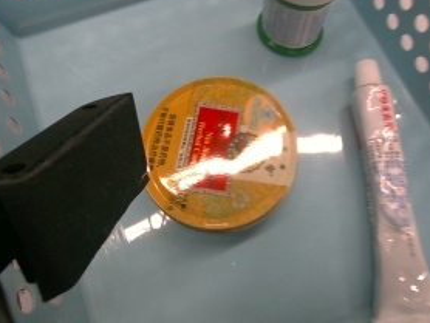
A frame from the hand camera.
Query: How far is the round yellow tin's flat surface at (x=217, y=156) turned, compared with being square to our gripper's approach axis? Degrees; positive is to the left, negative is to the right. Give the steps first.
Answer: Normal (right, down, forward): x=-0.09, y=-0.24, z=-0.97
Fingers: x=0.19, y=-0.37, z=0.91
Result: -8
